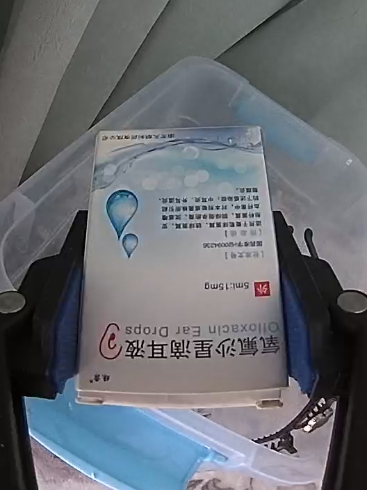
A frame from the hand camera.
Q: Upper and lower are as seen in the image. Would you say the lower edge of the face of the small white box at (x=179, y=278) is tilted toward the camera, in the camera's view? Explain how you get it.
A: Normal (right, down, forward): (-0.04, -0.34, -0.94)
Result: Yes.
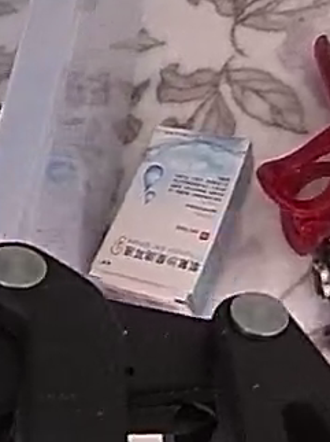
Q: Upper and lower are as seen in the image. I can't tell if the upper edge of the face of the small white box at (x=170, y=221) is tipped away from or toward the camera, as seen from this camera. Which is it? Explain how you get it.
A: Normal (right, down, forward): (-0.16, -0.46, -0.87)
Result: Away.
